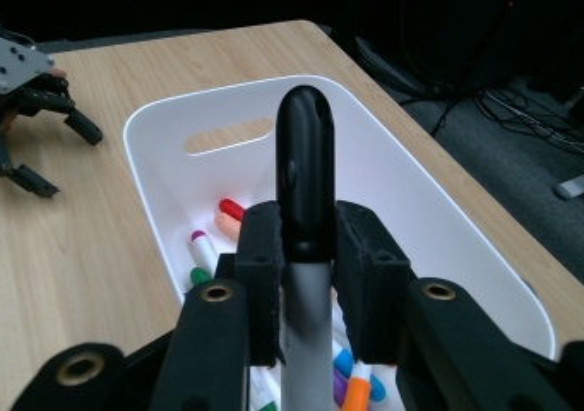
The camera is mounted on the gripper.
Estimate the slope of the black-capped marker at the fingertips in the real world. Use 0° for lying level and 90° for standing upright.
35 degrees
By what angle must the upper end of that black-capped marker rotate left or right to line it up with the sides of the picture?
Turn it 1 degree right
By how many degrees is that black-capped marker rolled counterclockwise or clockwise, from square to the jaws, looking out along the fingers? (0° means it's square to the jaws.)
2 degrees counterclockwise
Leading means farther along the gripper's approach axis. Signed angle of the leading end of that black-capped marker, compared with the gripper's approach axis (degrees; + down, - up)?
-72
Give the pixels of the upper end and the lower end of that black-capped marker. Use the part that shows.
(303, 86) and (307, 263)
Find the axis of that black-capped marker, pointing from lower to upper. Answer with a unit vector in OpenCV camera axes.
[-0.02, -1.00, 0.00]
